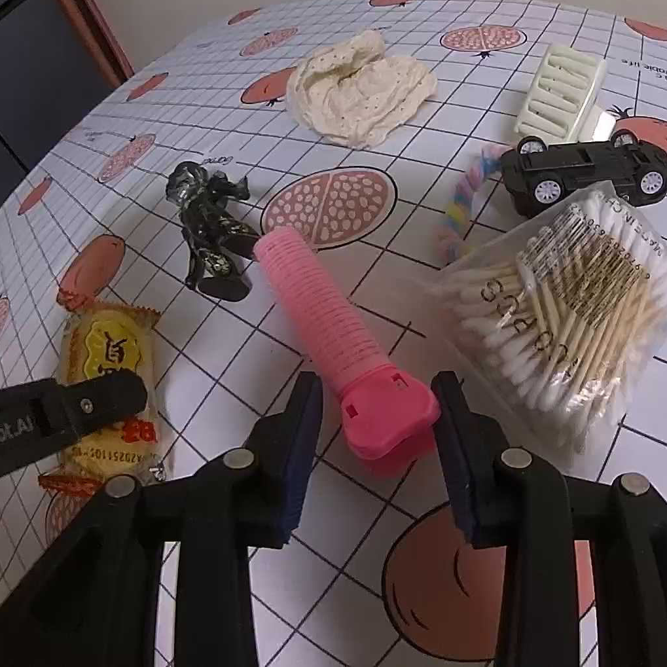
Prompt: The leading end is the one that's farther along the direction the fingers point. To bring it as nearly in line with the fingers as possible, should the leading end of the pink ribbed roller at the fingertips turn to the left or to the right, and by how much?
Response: Turn it 32° to the right.

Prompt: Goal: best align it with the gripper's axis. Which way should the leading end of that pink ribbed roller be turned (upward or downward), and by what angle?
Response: Turn it 26° downward.

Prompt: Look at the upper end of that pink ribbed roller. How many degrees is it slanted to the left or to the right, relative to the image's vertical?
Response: 34° to the left.

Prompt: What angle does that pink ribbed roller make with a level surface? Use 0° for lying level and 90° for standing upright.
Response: 5°.

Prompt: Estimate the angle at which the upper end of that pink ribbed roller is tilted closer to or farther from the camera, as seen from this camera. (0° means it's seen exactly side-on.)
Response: 41° farther from the camera.

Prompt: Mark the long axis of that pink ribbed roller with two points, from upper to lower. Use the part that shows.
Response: (267, 233) and (418, 459)

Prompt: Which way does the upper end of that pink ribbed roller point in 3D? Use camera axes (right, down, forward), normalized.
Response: x=-0.43, y=-0.65, z=0.62

